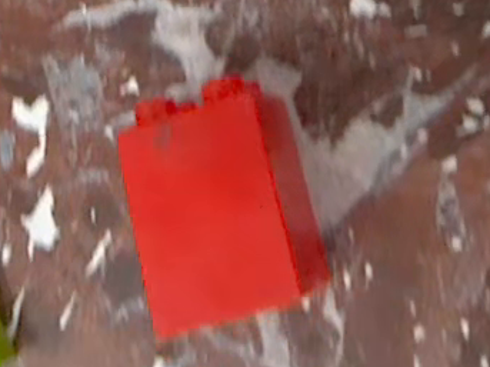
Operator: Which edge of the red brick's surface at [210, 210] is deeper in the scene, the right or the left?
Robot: Left.
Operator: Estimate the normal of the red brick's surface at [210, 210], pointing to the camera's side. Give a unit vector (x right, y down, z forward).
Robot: (-0.25, 0.04, -0.97)
